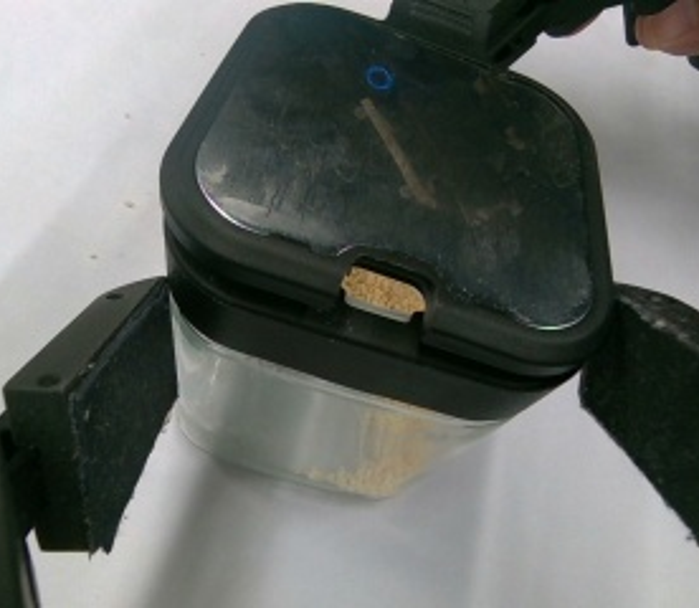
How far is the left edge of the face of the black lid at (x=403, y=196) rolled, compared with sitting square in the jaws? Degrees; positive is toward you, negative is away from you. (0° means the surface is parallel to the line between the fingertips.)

12

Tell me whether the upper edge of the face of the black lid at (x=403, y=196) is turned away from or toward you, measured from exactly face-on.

Away

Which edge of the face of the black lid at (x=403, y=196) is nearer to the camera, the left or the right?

Left

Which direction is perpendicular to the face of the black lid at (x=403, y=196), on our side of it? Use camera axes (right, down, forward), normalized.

[0.25, -0.49, -0.84]

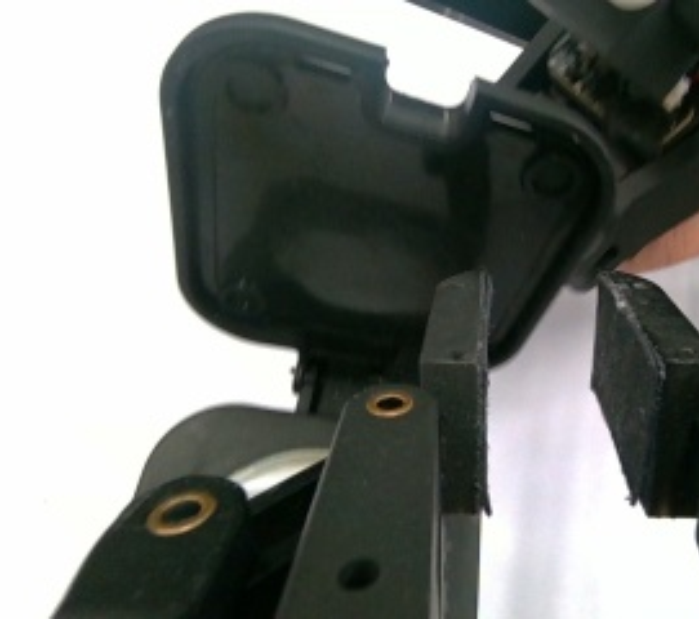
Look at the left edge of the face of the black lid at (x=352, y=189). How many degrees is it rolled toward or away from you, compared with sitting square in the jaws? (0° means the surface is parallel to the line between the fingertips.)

Away by 1 degree

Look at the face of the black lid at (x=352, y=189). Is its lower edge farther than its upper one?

Yes

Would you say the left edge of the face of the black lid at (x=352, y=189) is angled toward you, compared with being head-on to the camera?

No

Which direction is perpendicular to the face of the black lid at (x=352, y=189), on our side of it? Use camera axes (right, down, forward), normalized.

[-0.18, 0.74, -0.65]

